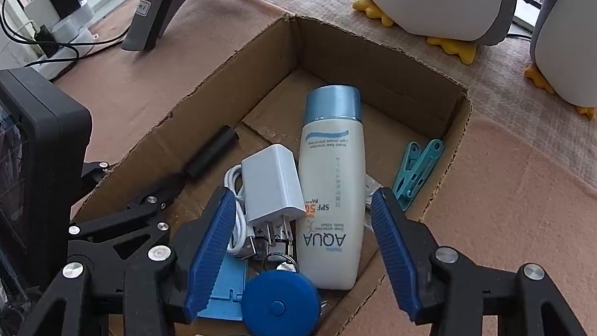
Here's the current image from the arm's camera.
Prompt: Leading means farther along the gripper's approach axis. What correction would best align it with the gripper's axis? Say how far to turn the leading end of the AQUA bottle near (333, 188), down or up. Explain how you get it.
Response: Ends: upper (334, 84); lower (329, 290)
Axis, lower to upper (right, down, forward): (0.06, -0.96, 0.28)
Fingers: (0.01, -0.42, 0.91)
Result: Turn it 49 degrees down

